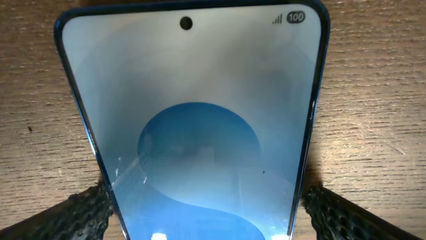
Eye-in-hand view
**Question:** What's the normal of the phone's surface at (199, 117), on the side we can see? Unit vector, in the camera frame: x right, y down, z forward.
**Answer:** [-0.03, 0.45, -0.89]

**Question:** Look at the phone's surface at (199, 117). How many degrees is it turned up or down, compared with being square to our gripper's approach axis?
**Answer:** 1 degree down.

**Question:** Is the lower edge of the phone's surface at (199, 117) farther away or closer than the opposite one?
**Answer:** Farther away.

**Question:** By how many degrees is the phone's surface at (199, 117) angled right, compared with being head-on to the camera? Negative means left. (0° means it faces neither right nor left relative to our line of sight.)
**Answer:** -5

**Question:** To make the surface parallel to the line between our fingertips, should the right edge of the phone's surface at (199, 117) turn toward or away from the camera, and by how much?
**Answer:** Turn it 1 degree away from the camera.

